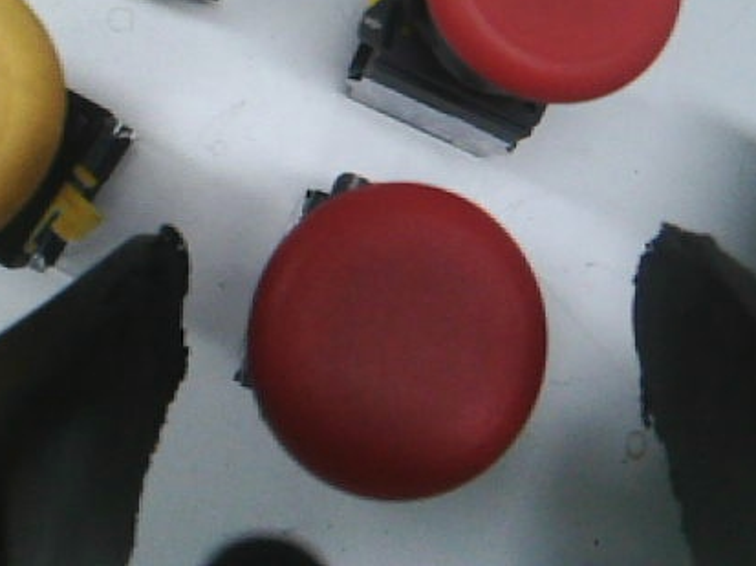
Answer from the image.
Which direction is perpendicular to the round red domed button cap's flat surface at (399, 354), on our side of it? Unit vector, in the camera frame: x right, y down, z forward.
x=0.15, y=0.01, z=-0.99
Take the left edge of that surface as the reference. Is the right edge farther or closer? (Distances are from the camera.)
Farther.
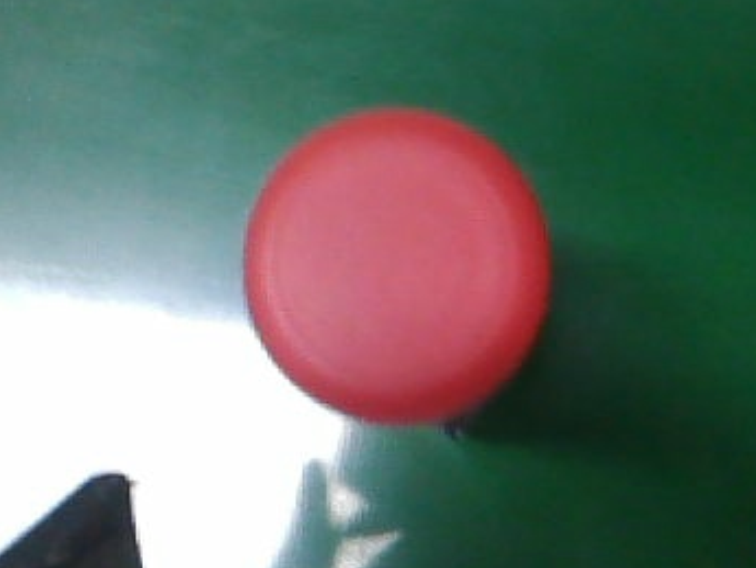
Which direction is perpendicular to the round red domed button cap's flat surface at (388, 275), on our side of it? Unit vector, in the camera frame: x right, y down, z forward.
x=-0.09, y=-0.14, z=-0.99
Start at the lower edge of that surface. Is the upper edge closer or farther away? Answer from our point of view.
Farther away.
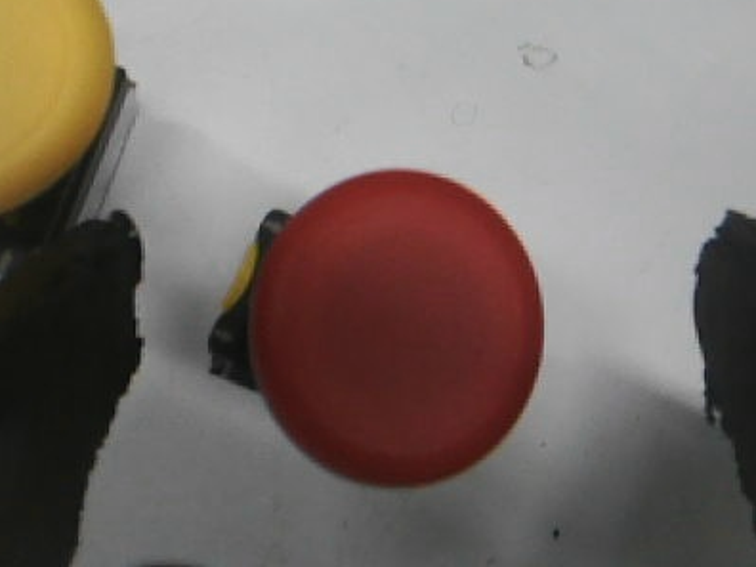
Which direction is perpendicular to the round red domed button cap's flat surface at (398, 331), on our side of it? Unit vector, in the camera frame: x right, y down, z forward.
x=0.18, y=-0.10, z=-0.98
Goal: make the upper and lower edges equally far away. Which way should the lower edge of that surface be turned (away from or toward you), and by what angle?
Turn it 3 deg away from me.
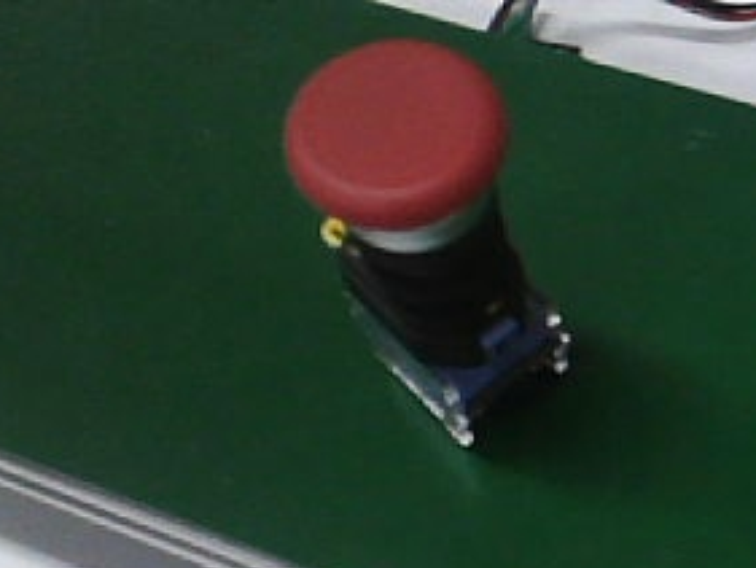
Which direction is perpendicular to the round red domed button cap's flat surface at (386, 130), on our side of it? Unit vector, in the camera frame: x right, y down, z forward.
x=-0.24, y=-0.58, z=-0.78
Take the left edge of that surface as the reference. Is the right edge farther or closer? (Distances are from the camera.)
Closer.
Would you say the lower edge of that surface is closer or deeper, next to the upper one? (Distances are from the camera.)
Closer.
